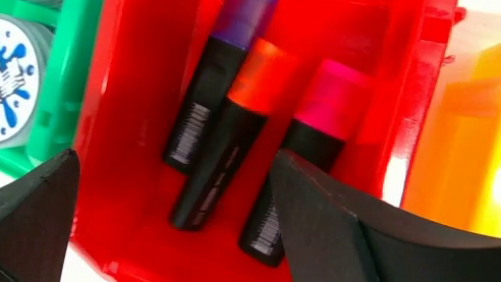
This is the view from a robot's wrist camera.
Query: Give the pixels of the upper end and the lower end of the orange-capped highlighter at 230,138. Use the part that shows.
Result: 279,47 and 181,230
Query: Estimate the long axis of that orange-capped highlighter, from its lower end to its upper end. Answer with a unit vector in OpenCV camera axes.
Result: x=0.47, y=-0.86, z=-0.17
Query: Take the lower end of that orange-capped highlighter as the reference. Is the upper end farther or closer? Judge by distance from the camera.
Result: closer
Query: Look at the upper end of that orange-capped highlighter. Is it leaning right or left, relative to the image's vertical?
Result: right
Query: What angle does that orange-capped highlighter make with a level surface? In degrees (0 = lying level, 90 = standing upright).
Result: 0 deg
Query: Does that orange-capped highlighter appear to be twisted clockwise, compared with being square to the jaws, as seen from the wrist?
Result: yes
